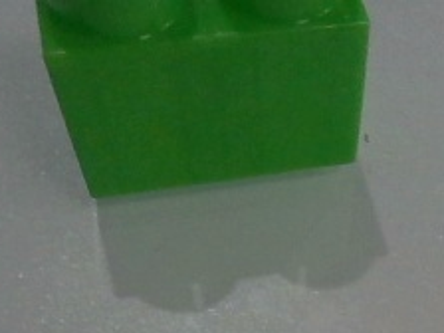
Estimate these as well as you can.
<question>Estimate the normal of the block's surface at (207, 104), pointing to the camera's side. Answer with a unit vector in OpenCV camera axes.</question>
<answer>x=0.15, y=0.72, z=-0.67</answer>
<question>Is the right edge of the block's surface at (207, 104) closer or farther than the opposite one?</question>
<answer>farther</answer>
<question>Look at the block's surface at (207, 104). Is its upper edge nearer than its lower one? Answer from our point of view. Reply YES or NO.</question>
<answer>YES</answer>
